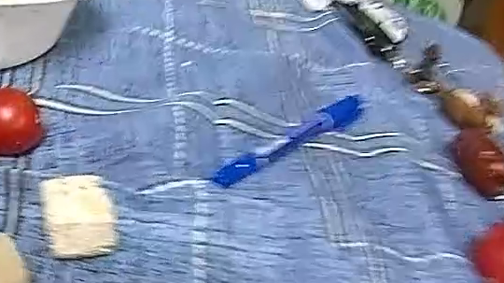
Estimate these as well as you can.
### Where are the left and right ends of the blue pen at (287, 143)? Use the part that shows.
(211, 185) and (362, 101)

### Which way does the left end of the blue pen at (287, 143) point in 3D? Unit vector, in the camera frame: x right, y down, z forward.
(-0.59, 0.31, -0.74)

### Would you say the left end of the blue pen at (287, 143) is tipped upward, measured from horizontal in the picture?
Nope.

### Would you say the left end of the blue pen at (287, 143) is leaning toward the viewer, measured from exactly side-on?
Yep.

